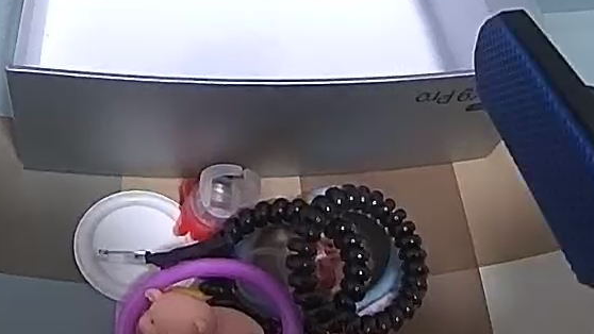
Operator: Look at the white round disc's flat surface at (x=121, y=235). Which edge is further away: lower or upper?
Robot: the upper edge
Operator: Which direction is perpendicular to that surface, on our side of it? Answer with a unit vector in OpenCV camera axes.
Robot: (0.27, -0.45, -0.85)
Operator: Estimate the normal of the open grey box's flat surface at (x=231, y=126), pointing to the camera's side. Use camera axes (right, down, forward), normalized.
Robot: (0.15, 0.89, -0.44)
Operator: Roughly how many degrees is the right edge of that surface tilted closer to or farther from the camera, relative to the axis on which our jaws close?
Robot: 2 degrees farther from the camera
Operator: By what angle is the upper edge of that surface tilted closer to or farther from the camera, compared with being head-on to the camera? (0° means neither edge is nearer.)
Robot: 59 degrees closer to the camera
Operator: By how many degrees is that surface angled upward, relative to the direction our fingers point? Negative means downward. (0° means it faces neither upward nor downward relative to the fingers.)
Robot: -18
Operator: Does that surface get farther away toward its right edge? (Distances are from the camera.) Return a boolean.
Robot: true
